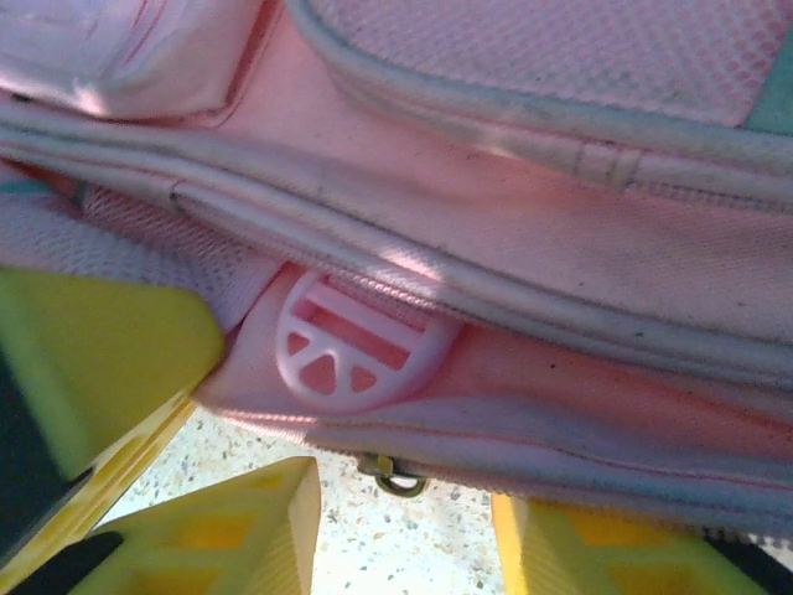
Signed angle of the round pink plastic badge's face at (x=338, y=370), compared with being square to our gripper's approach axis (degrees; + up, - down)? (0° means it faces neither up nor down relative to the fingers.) 29
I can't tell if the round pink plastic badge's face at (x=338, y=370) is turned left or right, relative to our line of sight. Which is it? Left.
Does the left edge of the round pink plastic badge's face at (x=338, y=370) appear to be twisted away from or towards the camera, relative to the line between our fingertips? Away.
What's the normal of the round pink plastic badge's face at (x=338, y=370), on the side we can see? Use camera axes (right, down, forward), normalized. (-0.34, -0.05, -0.94)
